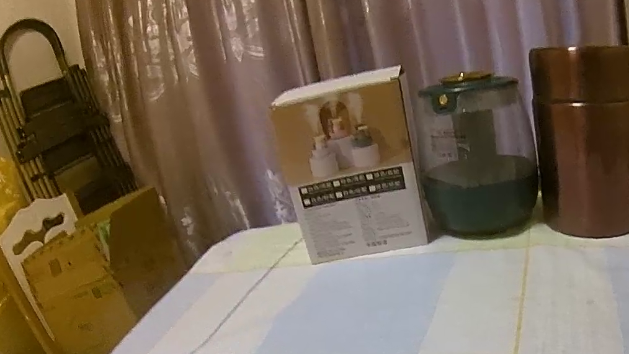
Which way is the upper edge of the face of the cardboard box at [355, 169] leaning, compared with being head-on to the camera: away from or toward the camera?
Toward.

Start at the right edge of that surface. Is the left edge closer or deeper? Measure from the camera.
Deeper.

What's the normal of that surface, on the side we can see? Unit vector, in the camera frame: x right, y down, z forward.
(-0.22, 0.27, -0.94)

